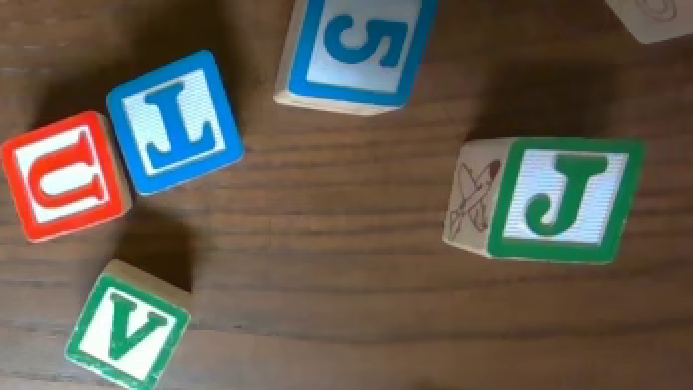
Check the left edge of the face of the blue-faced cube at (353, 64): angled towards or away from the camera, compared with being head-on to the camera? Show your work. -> Normal (right, down, forward): [0.20, 0.06, -0.98]
Result: towards
